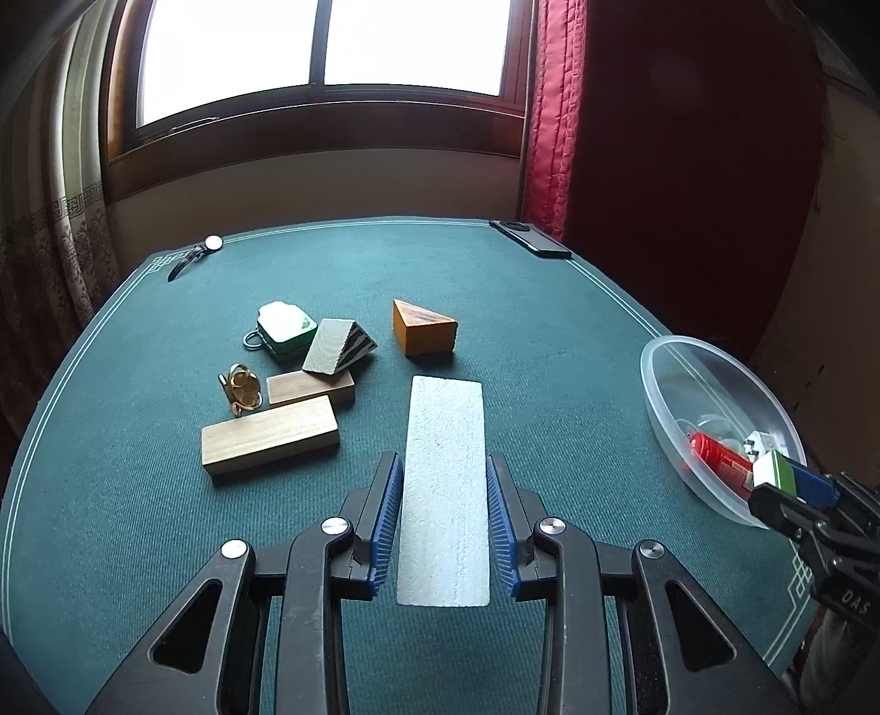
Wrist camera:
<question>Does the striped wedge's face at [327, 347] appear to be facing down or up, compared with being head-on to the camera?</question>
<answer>up</answer>
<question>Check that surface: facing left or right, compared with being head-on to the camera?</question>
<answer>left</answer>
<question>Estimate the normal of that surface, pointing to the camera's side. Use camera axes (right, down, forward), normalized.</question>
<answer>x=-0.27, y=-0.43, z=-0.86</answer>
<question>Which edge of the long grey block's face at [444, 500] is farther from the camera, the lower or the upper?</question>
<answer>upper</answer>
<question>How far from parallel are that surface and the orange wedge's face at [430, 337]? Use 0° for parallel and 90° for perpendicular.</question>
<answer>80 degrees</answer>
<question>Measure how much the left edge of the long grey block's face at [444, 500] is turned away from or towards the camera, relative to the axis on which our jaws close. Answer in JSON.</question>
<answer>{"direction": "towards", "degrees": 6}</answer>
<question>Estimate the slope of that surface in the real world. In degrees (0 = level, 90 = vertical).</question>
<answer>9 degrees</answer>
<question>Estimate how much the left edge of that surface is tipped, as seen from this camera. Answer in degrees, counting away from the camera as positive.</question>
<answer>-8</answer>
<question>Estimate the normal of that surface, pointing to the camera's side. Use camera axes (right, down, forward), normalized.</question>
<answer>x=0.11, y=-0.66, z=-0.74</answer>
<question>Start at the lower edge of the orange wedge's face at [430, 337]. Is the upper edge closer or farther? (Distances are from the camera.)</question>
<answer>closer</answer>
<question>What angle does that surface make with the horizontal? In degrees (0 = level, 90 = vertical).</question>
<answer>89 degrees</answer>
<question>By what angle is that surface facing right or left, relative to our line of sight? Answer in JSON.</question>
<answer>{"direction": "right", "degrees": 20}</answer>
